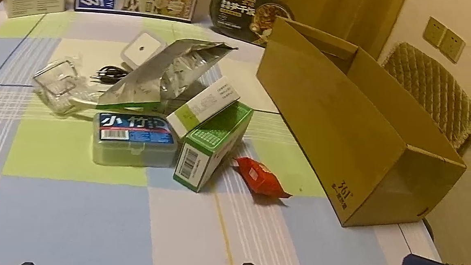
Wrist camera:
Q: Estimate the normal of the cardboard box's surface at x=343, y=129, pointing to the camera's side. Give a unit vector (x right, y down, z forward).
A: x=-0.91, y=-0.07, z=-0.42
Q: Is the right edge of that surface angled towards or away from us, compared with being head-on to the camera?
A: towards
